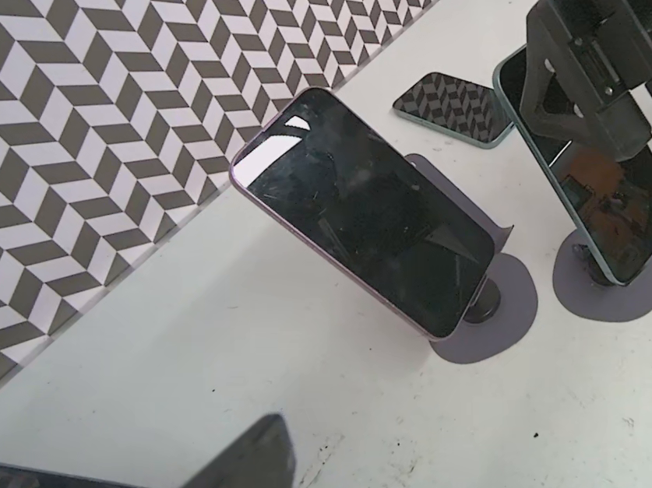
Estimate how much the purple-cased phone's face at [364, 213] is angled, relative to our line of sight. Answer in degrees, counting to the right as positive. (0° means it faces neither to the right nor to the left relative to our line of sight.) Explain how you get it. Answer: Normal (right, down, forward): x=0.23, y=-0.08, z=-0.97
Result: 17
